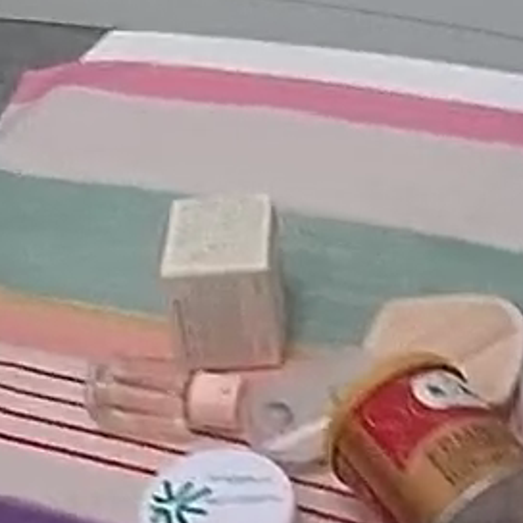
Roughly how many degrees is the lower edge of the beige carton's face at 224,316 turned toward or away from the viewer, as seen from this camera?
away by 38 deg
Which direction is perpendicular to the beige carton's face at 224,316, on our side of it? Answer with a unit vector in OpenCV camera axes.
(-0.02, 0.58, -0.81)
